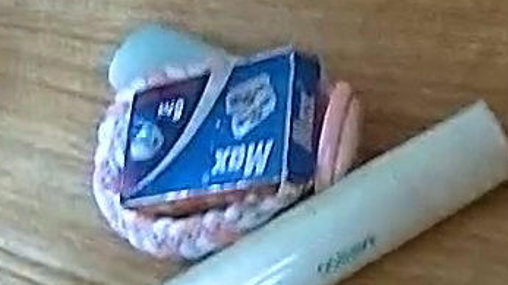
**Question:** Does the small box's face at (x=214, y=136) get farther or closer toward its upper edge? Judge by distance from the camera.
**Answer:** Farther.

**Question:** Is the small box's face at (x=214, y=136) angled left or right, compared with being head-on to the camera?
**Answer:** Left.

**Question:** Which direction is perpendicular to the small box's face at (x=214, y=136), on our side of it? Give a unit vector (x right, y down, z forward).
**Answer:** (-0.56, -0.36, -0.74)

